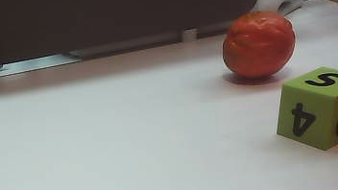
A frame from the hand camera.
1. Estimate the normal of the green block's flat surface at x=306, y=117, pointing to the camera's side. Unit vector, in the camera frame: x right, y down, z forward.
x=-0.74, y=0.26, z=-0.62
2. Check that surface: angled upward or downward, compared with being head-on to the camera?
down
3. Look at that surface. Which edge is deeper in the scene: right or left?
left
